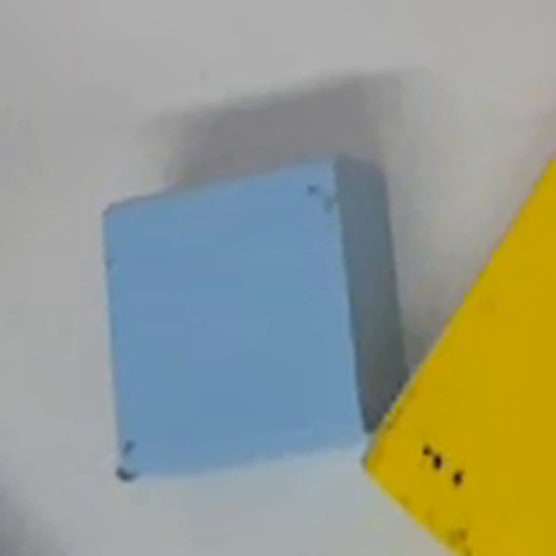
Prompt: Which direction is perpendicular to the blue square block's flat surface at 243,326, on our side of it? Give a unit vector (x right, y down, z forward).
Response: [-0.43, -0.08, -0.90]

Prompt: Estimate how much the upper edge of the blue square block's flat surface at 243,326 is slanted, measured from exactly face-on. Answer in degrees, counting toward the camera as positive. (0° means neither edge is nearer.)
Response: -4

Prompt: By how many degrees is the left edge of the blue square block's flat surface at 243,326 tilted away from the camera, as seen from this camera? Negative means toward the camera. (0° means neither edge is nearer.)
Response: 26

